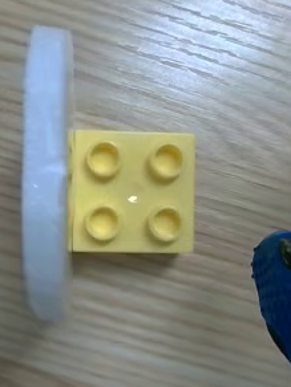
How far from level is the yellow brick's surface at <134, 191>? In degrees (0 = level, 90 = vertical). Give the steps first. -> Normal (right, down, forward): (0.10, -0.05, -0.99)
Up: (0.07, -0.06, -1.00)
Result: 2 degrees
